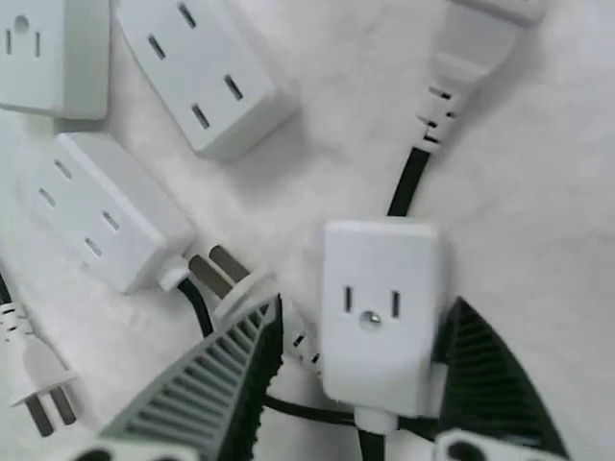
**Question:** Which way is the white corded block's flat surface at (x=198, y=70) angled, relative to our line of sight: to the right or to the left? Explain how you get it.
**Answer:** Normal (right, down, forward): x=-0.25, y=0.22, z=-0.94
Result: To the left

